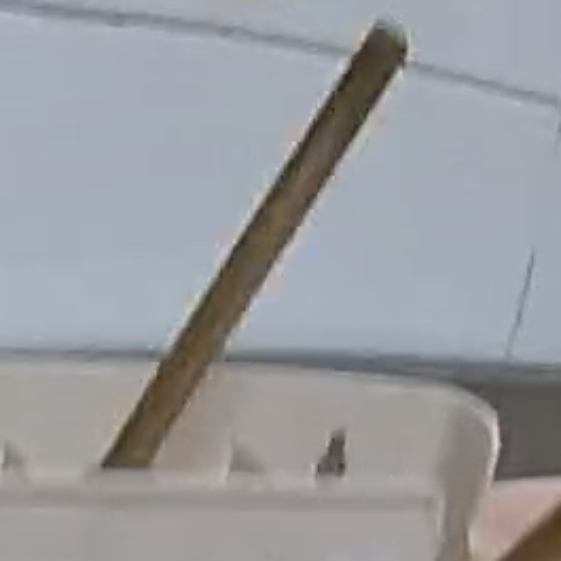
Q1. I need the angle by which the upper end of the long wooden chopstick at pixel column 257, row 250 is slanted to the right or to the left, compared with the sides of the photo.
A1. 32° right.

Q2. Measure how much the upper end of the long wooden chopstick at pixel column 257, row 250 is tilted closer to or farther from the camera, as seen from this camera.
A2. 5° closer.

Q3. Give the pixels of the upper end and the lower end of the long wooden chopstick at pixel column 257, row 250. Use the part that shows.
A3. column 396, row 29 and column 115, row 473

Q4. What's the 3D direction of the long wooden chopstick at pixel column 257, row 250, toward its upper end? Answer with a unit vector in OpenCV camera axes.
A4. [0.54, -0.83, -0.10]

